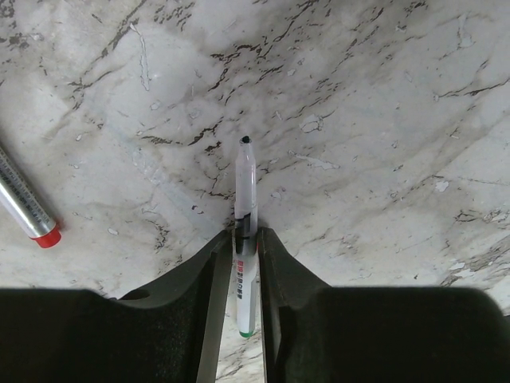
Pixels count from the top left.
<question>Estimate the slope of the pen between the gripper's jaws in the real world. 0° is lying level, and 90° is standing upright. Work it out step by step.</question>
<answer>Ends: upper 246,136; lower 245,337
Axis, lower to upper (right, down, forward): x=0.02, y=-0.85, z=-0.52
Up: x=0.08, y=0.59, z=-0.81
Result: 5 degrees</answer>
